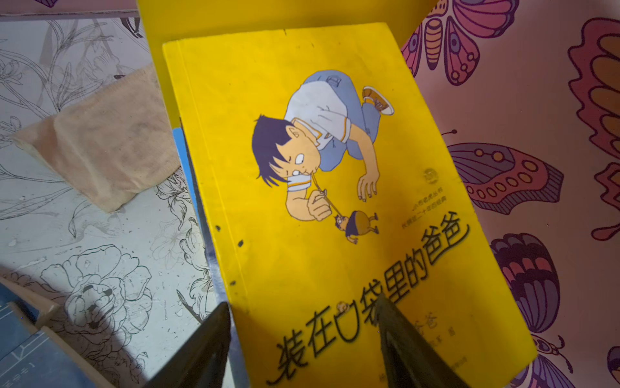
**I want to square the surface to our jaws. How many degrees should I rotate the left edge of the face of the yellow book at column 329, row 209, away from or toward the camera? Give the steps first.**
Normal (right, down, forward): [0.27, -0.22, -0.94]
Line between the fingertips: [1.00, 0.00, 0.04]
Result: turn it 14° away from the camera

